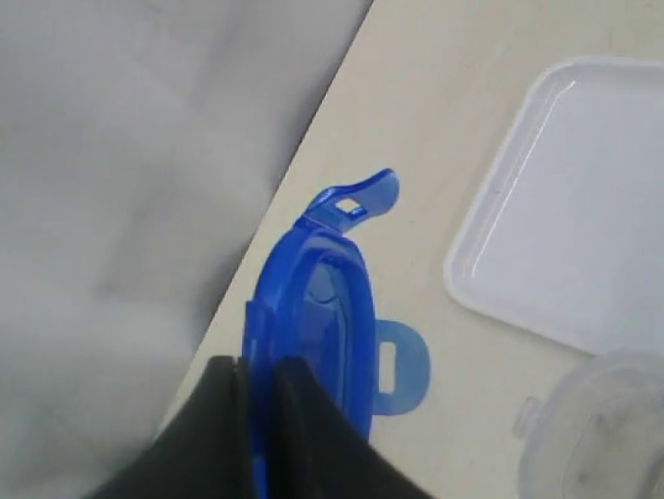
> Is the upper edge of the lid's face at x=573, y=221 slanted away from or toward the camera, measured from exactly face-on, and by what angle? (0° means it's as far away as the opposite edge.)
24 deg away from the camera.
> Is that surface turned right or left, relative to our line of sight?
Left.
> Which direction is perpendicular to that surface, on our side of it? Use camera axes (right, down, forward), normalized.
x=-0.55, y=-0.36, z=-0.75
